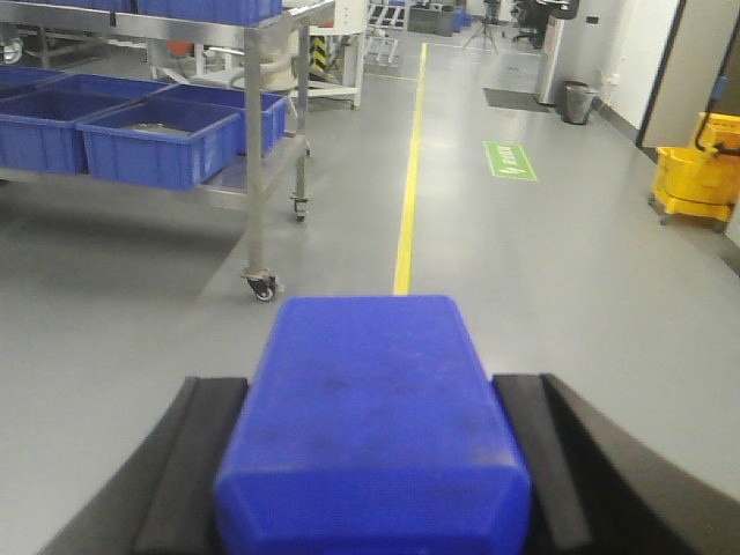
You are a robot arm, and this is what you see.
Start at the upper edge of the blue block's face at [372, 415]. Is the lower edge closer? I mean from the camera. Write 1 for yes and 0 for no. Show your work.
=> Normal (right, down, forward): [0.01, -0.89, -0.45]
Result: 1
